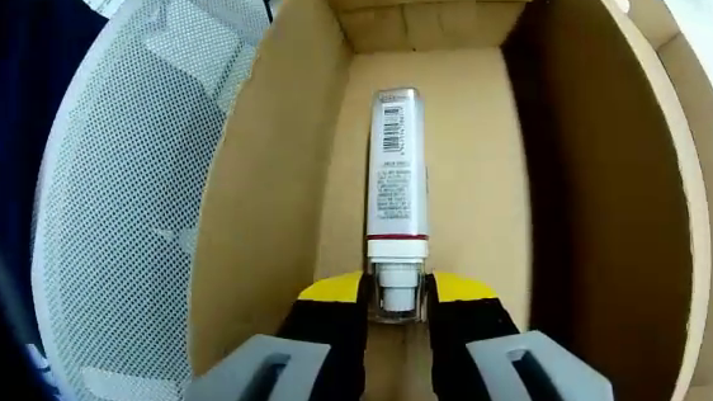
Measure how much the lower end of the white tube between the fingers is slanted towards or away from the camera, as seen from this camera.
towards by 15°
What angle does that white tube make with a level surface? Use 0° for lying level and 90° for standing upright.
1°
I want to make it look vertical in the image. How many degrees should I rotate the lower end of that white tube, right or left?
turn it left by 1°
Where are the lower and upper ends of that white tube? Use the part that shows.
column 399, row 323 and column 395, row 88
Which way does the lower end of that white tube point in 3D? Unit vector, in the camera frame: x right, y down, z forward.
x=-0.03, y=0.97, z=-0.24
